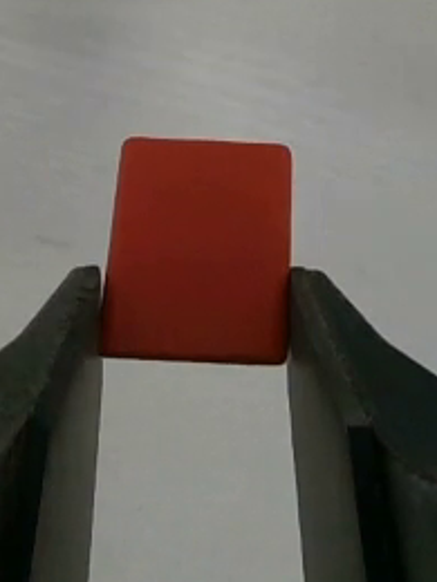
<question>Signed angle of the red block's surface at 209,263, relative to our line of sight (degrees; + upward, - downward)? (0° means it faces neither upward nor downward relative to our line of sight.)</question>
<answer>18</answer>
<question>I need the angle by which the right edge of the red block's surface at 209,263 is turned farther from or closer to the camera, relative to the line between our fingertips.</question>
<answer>6° farther from the camera.</answer>
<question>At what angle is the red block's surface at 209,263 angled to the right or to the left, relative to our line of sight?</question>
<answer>6° to the right.</answer>
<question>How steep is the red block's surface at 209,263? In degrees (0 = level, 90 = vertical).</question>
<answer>51°.</answer>
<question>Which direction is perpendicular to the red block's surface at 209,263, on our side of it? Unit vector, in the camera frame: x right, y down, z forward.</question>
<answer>[0.11, -0.28, -0.95]</answer>
